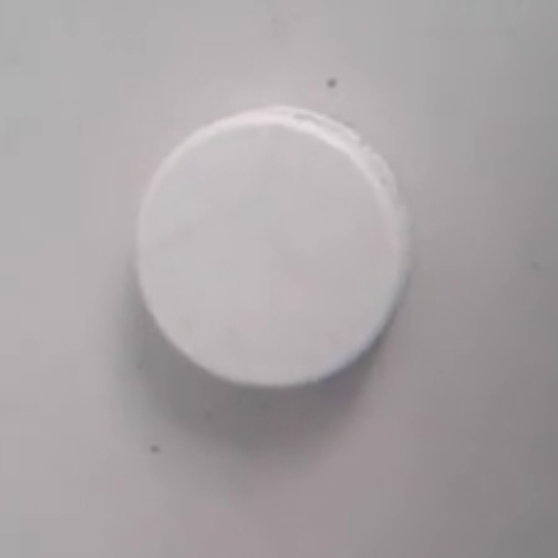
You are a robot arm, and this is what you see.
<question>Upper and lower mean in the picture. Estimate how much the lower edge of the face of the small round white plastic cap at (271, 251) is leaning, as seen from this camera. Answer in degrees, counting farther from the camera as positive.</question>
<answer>7</answer>
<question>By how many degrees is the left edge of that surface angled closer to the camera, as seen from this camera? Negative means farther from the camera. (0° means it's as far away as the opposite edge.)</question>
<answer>-10</answer>
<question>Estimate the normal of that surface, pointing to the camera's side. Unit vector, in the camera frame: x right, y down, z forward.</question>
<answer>[-0.17, 0.15, -0.97]</answer>
